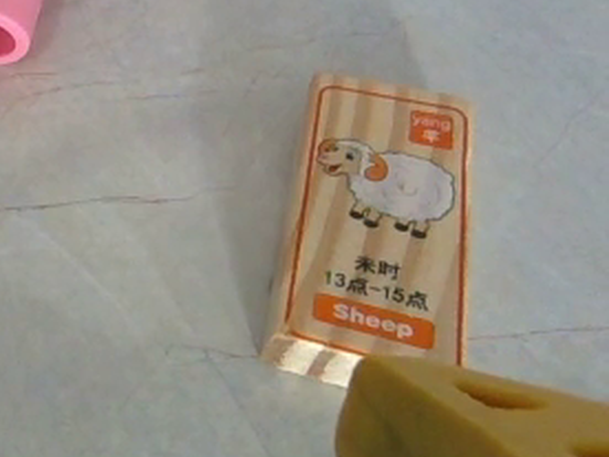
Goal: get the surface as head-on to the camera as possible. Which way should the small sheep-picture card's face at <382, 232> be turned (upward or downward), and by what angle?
turn it downward by 31°
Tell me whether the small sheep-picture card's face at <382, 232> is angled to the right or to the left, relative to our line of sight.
to the right
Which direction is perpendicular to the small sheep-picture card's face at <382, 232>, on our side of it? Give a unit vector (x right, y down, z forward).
(0.15, -0.50, -0.85)
